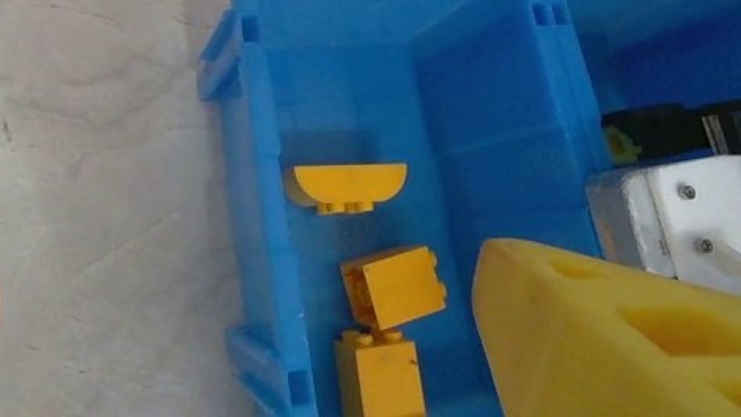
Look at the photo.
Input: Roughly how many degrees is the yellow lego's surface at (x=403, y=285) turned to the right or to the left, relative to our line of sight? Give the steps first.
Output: Normal (right, down, forward): x=0.45, y=0.00, z=-0.89
Result: To the right by 29 degrees.
